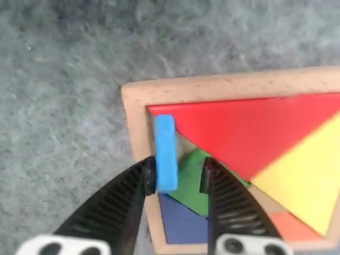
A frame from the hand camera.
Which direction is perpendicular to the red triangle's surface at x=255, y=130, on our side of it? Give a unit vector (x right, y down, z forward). [-0.02, 0.46, -0.89]
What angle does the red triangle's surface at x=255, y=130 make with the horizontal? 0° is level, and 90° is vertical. 1 degree
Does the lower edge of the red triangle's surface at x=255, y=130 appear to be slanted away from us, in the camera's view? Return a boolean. true
